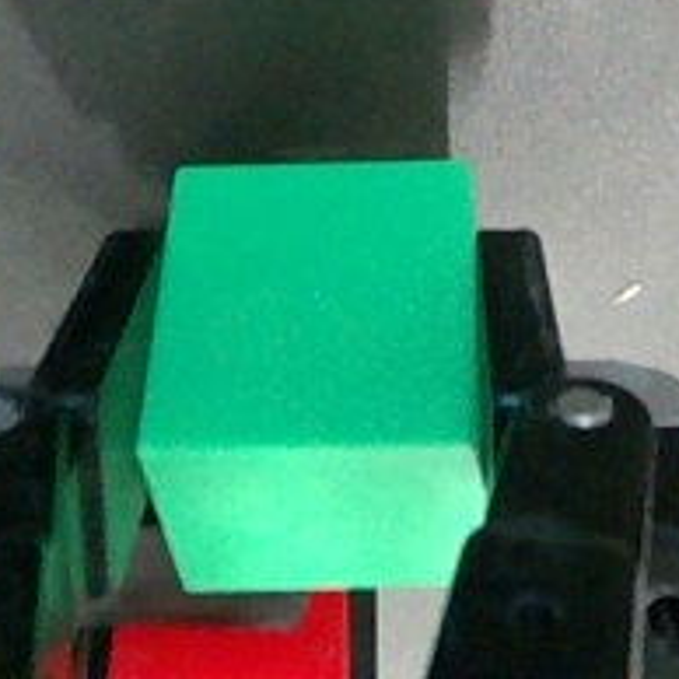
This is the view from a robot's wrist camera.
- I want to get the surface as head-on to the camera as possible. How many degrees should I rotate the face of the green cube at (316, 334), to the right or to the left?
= turn it 3° right
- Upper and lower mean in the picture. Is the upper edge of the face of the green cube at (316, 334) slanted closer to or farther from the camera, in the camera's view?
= farther
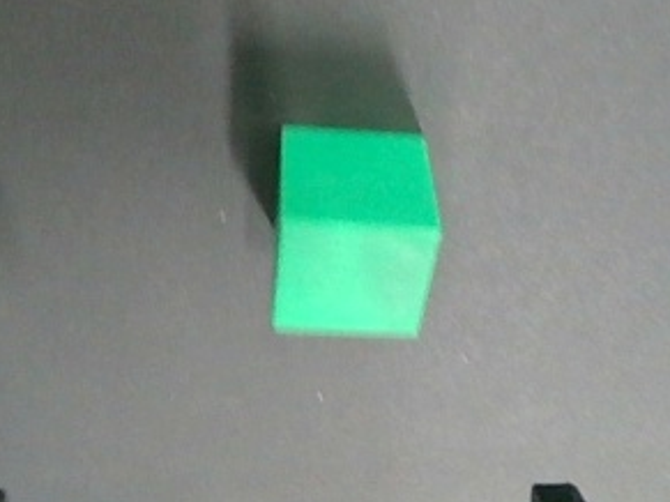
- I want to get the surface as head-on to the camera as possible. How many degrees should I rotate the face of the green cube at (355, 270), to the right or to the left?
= turn it 2° left
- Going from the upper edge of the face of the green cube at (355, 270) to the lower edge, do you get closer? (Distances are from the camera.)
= no
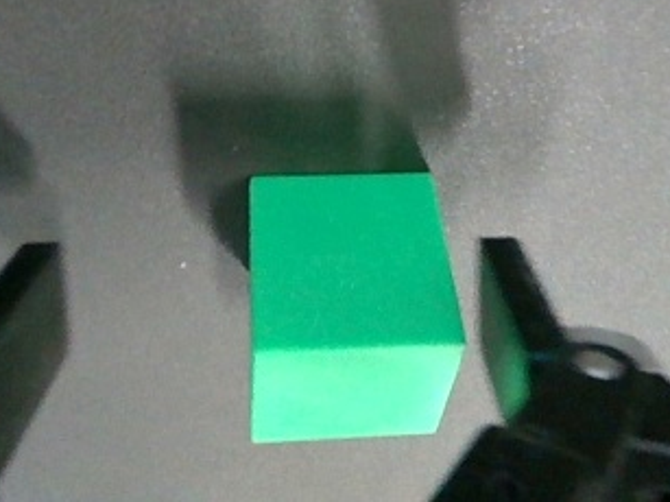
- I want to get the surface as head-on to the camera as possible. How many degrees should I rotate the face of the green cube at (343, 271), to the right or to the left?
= turn it 4° left
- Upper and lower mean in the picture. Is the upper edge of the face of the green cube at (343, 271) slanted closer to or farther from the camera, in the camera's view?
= farther
